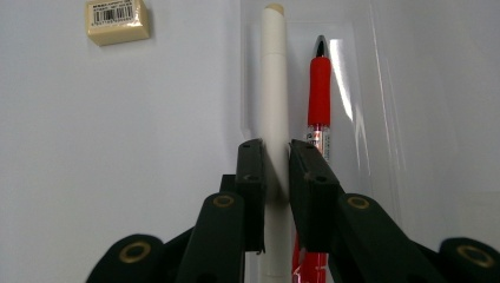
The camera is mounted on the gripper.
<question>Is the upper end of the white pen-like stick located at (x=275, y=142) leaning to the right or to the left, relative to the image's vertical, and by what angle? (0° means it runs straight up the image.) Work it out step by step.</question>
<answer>Ends: upper (x=272, y=4); lower (x=279, y=282)
Result: left by 1°</answer>
